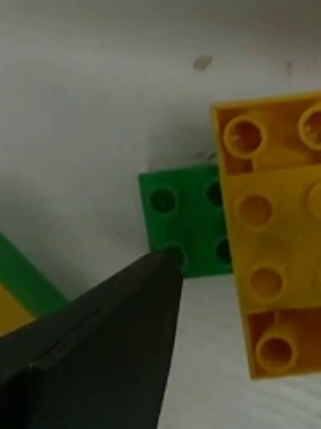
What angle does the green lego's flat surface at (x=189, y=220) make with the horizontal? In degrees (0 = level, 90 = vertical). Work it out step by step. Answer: Normal (right, down, forward): (-0.31, 0.14, -0.94)
Up: (-0.28, 0.18, -0.94)
Result: 3°
